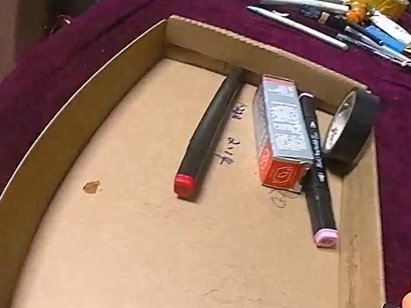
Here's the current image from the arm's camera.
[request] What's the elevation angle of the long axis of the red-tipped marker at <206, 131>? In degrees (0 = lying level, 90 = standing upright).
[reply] 1 degree
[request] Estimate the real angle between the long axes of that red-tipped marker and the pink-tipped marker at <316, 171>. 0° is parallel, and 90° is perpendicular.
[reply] 12 degrees
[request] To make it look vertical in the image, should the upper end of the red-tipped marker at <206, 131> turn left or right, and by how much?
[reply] Turn it left by 25 degrees
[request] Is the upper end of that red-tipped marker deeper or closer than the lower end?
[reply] Deeper
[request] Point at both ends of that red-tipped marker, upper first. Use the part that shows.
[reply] <239, 69> and <179, 197>
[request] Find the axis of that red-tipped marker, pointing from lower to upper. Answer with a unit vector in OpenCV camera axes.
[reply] [0.27, -0.64, 0.71]
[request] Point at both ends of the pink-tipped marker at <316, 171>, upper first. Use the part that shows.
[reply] <310, 93> and <326, 248>
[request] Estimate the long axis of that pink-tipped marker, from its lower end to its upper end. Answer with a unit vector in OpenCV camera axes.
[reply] [0.10, -0.75, 0.65]
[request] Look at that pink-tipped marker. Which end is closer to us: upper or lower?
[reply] The lower end
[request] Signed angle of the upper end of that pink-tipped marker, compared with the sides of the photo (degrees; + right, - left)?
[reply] -6
